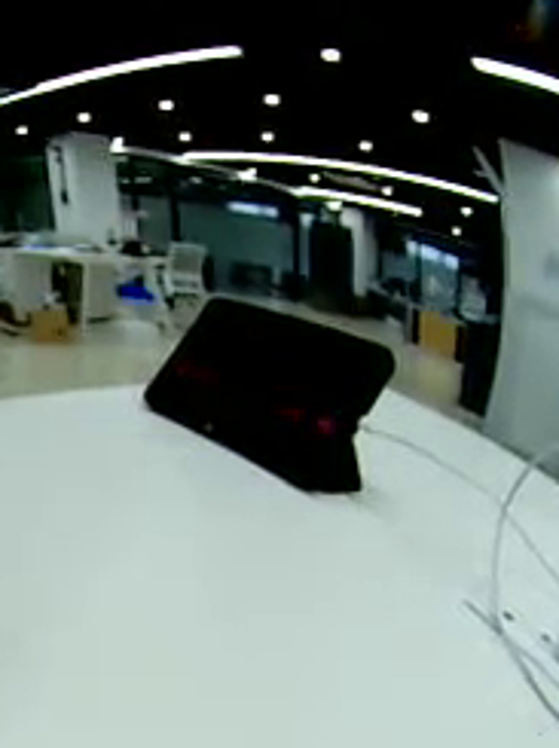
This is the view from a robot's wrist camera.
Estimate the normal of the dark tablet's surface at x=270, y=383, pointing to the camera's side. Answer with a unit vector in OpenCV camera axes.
[-0.43, -0.57, -0.70]
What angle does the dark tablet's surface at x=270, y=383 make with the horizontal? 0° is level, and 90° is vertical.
53°
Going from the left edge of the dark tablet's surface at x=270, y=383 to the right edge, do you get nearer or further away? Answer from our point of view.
nearer
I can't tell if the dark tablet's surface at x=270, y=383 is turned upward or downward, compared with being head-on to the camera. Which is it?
up
